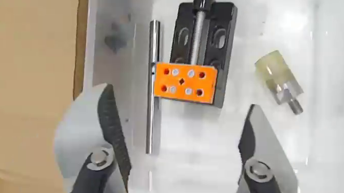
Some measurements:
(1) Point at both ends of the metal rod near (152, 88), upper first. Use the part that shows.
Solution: (154, 20) and (150, 154)
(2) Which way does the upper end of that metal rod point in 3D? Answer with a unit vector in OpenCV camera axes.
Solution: [0.03, -1.00, 0.05]
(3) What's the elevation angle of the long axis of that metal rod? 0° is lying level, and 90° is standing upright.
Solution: 2°
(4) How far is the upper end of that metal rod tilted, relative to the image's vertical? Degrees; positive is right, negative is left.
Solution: 2
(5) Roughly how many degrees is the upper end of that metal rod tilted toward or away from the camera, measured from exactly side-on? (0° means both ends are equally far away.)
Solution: Away by 5°
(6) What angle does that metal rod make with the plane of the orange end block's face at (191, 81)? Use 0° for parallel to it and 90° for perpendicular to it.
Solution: 0°
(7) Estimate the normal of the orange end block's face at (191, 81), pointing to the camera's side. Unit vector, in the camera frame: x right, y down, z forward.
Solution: [-0.35, -0.05, -0.93]
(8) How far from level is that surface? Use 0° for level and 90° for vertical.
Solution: 2°
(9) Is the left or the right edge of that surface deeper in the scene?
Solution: Left
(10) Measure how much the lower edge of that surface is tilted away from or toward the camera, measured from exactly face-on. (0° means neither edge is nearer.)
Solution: Toward by 6°
